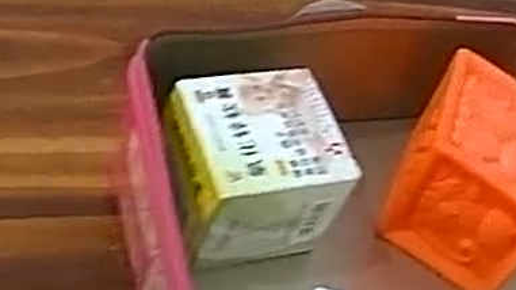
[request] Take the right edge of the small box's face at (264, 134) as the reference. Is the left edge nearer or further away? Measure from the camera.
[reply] Nearer
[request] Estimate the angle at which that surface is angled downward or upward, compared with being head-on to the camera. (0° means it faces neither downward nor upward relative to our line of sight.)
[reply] 39 degrees up
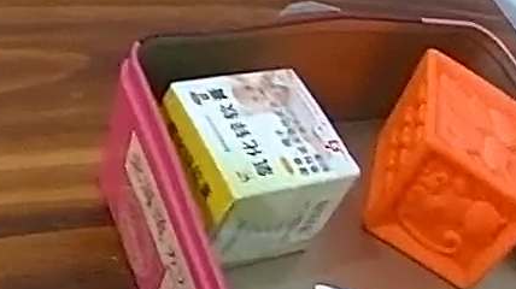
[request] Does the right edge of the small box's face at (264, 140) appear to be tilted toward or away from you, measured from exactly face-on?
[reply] Away
